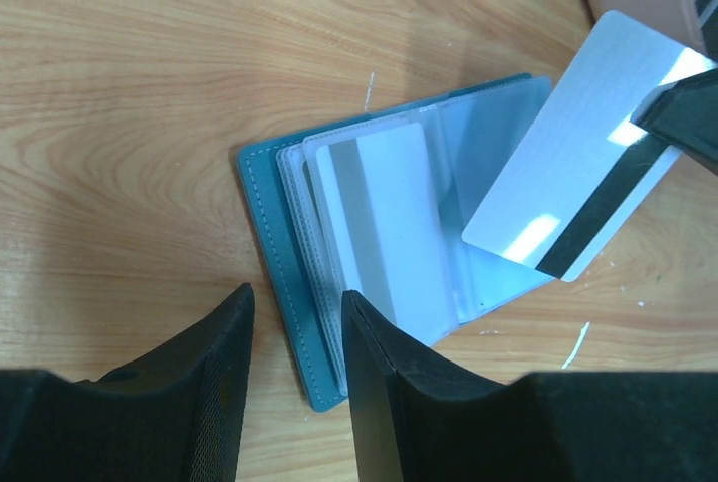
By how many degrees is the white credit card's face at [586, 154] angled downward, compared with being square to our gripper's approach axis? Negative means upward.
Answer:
-23
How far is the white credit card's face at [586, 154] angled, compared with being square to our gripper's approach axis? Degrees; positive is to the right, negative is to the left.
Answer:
-5
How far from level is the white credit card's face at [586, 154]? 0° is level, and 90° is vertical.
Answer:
39°
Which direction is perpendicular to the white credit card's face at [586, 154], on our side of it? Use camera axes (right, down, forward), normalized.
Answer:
[0.02, 0.44, -0.90]
